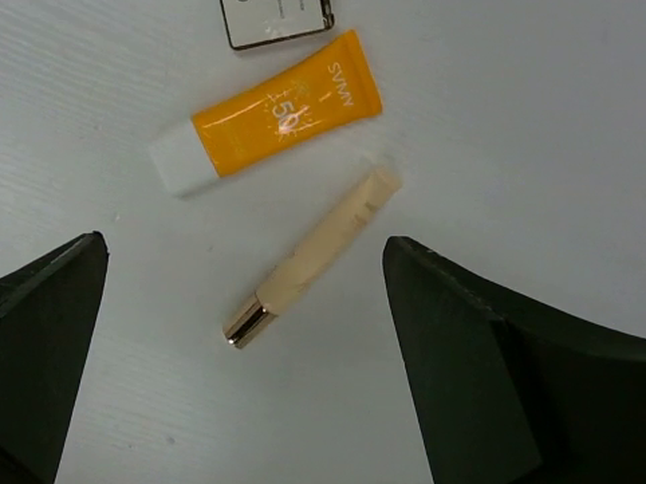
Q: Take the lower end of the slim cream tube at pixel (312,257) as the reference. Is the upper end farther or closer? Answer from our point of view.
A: Closer
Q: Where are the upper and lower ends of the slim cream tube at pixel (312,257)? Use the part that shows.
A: (392,172) and (230,343)
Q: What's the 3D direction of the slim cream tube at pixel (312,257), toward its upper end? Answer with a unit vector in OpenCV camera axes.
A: (0.68, -0.72, -0.16)
